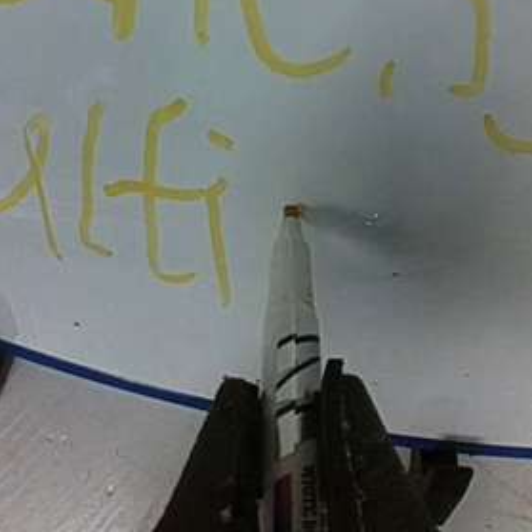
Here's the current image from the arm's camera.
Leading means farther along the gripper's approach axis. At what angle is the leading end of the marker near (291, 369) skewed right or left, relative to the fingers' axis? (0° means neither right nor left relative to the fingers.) 1° right
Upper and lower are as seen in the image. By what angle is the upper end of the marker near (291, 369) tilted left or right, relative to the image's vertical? 0°
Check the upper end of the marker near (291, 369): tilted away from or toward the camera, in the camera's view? away
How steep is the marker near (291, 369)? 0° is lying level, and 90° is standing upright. 42°
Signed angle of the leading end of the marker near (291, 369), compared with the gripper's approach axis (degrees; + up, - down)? -10
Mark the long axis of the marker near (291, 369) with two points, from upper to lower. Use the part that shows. (292, 206) and (290, 531)
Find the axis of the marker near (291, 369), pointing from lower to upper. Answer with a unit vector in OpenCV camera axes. (0.04, -0.55, 0.84)
